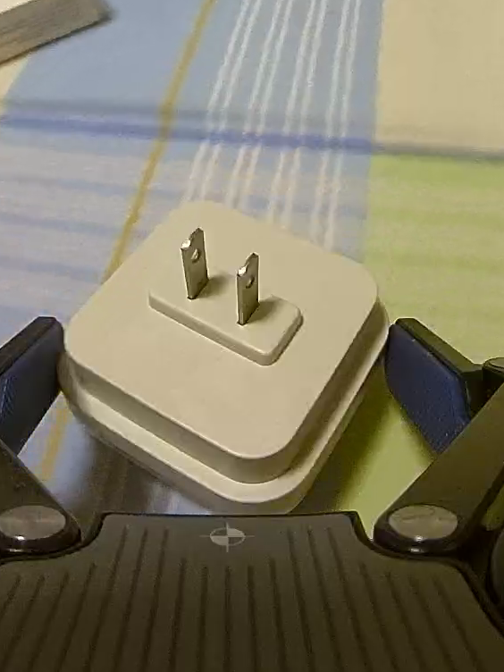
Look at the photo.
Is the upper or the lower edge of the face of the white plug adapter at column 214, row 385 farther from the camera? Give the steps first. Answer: Normal (right, down, forward): (-0.01, -0.51, -0.86)
Result: the upper edge
